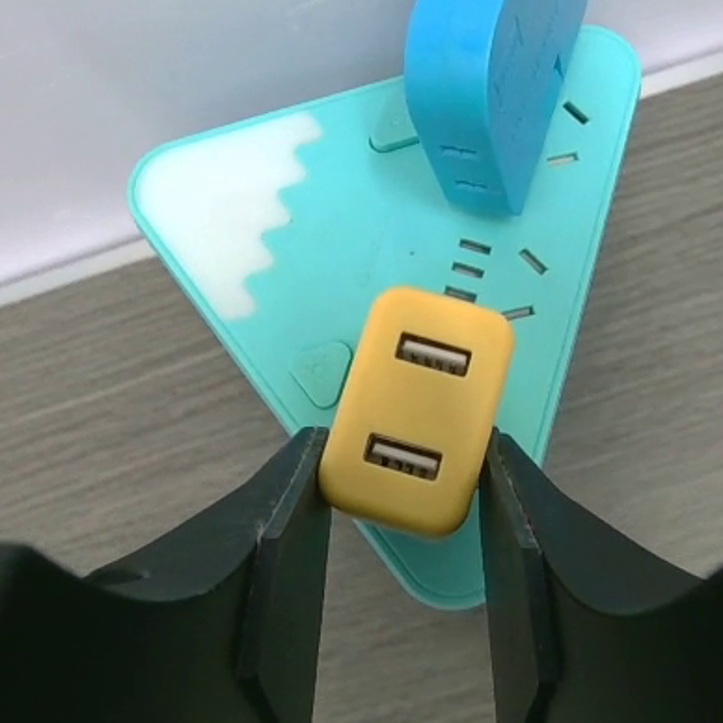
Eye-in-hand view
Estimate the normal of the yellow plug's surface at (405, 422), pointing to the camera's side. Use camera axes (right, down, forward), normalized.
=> [-0.11, -0.17, -0.98]
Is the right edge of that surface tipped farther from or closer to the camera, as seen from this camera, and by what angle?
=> Closer to the camera by 3°.
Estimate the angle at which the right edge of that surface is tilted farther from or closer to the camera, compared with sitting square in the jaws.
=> Closer to the camera by 2°.
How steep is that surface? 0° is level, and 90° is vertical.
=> 11°.
